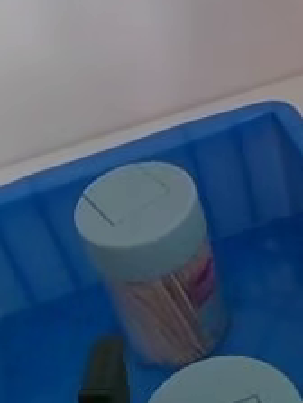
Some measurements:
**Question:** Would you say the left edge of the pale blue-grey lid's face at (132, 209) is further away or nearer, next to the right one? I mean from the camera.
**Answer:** Further away

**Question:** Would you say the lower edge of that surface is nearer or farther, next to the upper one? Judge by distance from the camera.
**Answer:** Nearer

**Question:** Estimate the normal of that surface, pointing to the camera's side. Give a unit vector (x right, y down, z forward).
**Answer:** x=-0.18, y=-0.70, z=-0.69

